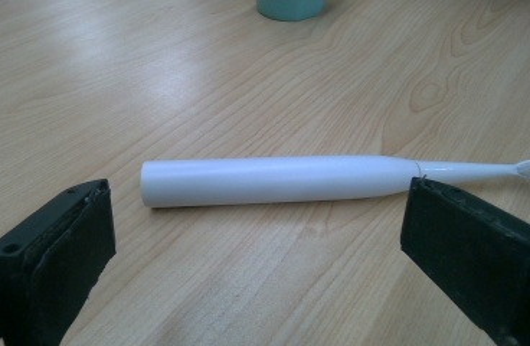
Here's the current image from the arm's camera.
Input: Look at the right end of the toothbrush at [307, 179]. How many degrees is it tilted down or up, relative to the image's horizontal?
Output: 3° up.
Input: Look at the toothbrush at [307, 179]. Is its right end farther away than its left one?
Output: Yes.
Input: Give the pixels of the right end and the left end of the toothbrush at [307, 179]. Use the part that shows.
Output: [529, 168] and [141, 187]
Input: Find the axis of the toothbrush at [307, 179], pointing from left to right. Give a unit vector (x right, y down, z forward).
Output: [0.99, -0.05, 0.12]
